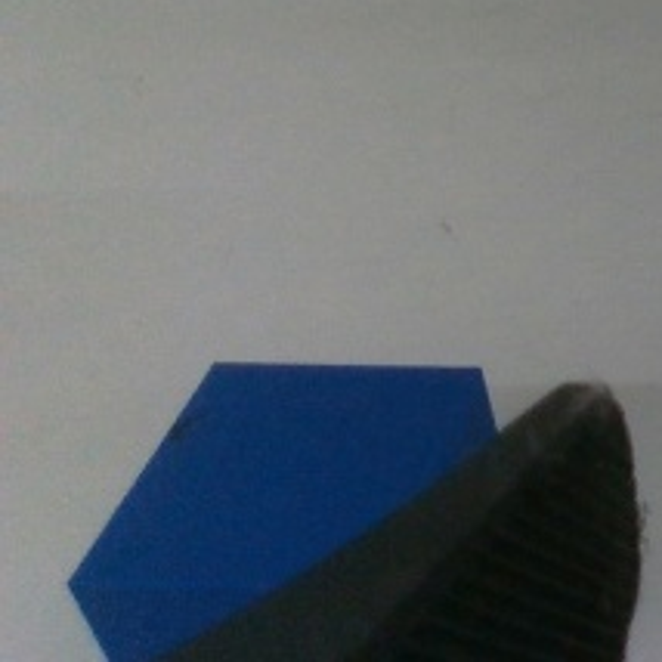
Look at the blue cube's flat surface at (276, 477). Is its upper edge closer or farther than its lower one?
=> Farther
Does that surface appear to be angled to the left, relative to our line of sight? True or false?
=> True
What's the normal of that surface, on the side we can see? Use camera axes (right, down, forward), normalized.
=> x=-0.25, y=-0.75, z=-0.61
